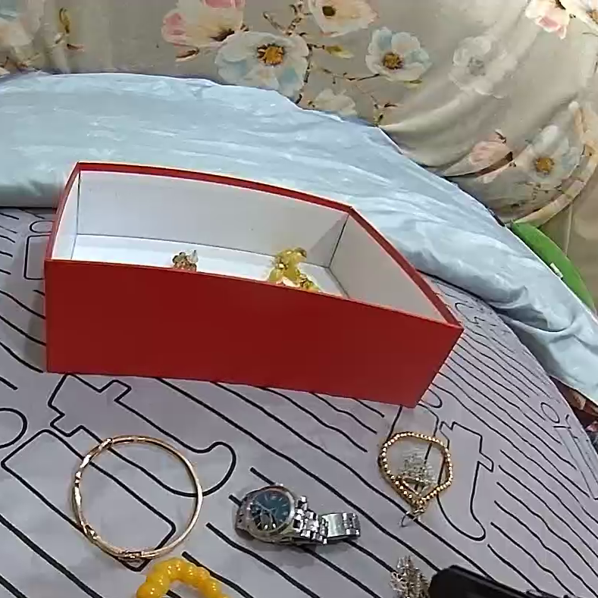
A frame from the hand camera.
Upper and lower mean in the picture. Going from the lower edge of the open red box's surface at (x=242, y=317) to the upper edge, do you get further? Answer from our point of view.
Nope.
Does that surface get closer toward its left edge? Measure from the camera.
Yep.
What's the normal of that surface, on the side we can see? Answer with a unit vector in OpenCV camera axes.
[0.26, 0.55, -0.79]
